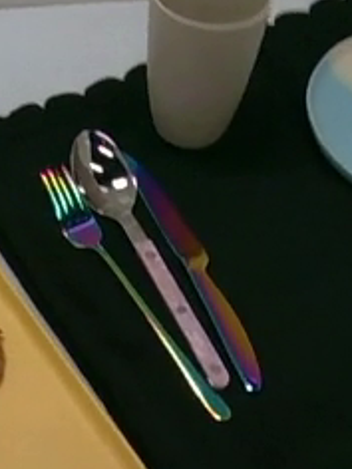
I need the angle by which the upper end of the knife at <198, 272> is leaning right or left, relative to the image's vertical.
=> 29° left.
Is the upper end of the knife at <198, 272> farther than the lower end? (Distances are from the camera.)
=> Yes.
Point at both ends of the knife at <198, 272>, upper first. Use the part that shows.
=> <131, 152> and <262, 387>
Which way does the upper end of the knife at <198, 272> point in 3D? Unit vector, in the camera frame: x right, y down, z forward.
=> (-0.40, -0.69, 0.60)
